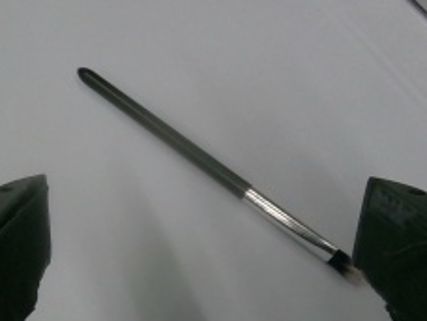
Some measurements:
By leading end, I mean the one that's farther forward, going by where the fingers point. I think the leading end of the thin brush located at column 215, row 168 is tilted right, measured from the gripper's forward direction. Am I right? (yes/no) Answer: no
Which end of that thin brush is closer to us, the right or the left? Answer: right
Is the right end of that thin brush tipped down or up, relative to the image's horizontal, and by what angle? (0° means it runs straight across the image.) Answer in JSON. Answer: {"direction": "down", "degrees": 36}
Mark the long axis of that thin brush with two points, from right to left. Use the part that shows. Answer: column 359, row 275 and column 79, row 69
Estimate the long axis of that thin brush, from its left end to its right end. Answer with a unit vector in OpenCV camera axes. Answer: (0.78, 0.57, -0.24)
